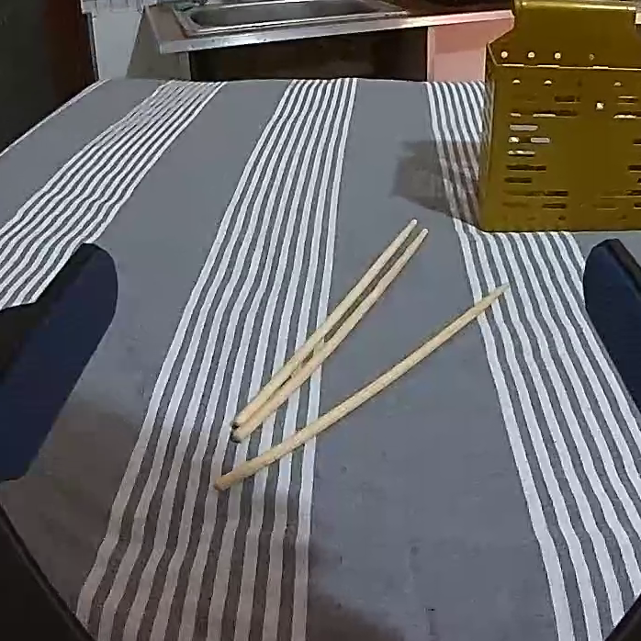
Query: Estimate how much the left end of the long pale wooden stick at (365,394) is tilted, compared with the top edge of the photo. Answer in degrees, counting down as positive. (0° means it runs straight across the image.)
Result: 35
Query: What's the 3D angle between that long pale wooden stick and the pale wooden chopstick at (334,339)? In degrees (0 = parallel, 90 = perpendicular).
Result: 16°.
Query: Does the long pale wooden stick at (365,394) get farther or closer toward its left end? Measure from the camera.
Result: Closer.
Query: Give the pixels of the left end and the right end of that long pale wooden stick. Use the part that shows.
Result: (215,488) and (505,285)
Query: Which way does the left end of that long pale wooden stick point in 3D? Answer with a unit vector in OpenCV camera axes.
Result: [-0.74, 0.44, -0.50]
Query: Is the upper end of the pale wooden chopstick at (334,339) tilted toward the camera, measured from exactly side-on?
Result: No.
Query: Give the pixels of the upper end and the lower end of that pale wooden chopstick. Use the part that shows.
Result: (428,231) and (236,441)
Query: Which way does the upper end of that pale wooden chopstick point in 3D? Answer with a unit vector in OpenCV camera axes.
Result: [0.53, -0.55, 0.65]
